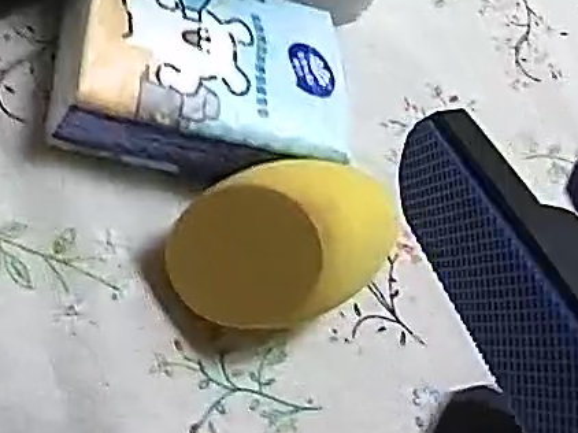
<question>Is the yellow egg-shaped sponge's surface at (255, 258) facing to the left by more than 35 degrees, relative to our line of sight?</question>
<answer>No</answer>
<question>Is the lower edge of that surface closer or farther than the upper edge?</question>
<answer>Farther</answer>
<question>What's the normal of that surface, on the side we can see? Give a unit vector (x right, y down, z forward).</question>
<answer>(-0.35, 0.21, -0.91)</answer>
